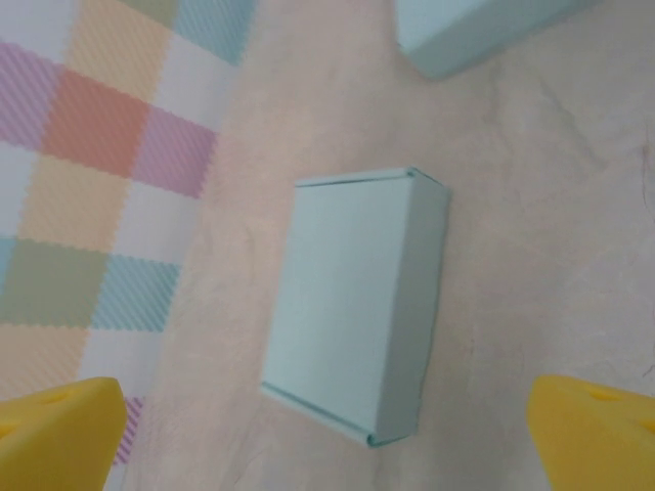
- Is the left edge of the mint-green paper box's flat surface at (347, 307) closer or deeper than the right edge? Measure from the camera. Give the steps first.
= Normal (right, down, forward): x=-0.68, y=-0.18, z=-0.71
Result: Deeper
